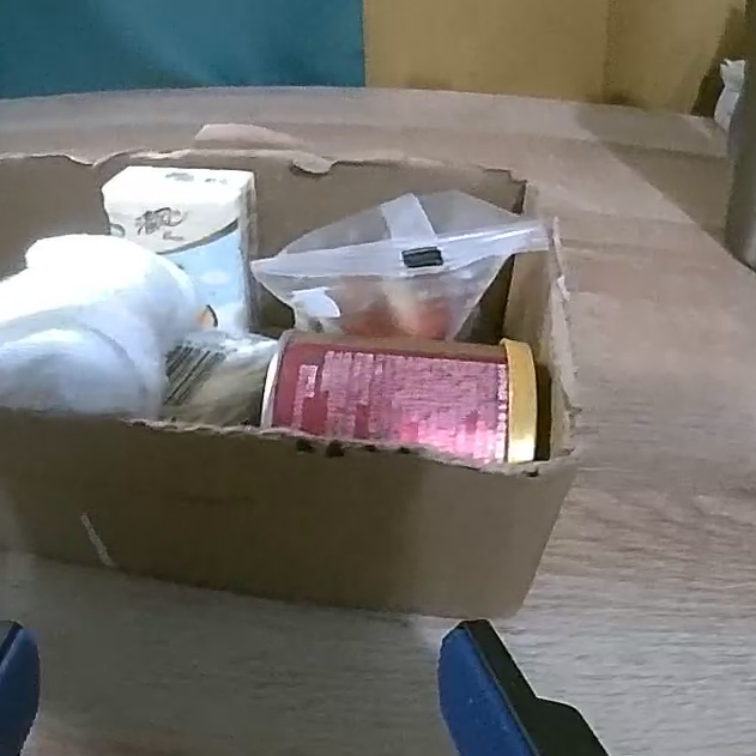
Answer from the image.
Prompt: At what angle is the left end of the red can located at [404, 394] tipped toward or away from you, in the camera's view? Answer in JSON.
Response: {"direction": "away", "degrees": 2}

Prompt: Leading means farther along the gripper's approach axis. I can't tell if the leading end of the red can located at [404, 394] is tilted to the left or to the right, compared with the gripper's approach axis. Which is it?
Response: Left.

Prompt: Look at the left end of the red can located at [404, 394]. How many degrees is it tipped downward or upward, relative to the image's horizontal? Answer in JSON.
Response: {"direction": "up", "degrees": 7}

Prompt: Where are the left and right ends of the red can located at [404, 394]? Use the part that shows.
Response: [267, 378] and [540, 412]

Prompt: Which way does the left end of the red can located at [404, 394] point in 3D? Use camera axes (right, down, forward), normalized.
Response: (-0.99, -0.12, 0.08)

